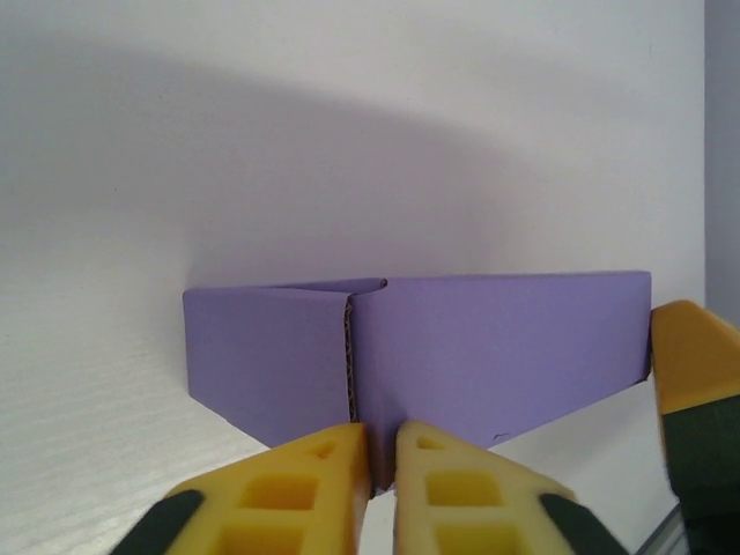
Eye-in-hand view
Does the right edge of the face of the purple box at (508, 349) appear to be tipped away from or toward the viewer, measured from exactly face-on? away from the viewer
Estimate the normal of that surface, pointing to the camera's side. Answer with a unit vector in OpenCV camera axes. x=0.66, y=-0.03, z=-0.75
